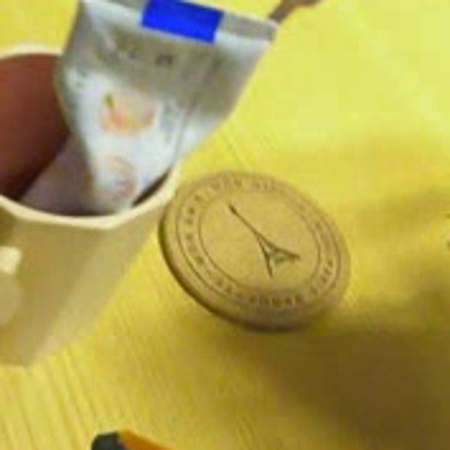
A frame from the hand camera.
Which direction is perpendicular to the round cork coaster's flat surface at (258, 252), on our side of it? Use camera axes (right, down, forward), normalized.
[0.39, -0.55, -0.74]

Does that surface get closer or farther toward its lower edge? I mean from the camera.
Closer.

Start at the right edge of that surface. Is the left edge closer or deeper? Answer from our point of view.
Closer.

